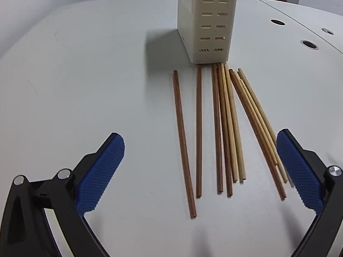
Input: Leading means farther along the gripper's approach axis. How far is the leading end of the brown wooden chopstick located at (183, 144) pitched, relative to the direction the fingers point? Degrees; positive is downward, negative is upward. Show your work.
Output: Ends: upper (175, 70); lower (193, 217)
Axis, lower to upper (right, down, forward): [-0.05, -0.80, 0.59]
Fingers: [0.14, -0.48, 0.86]
Result: -25
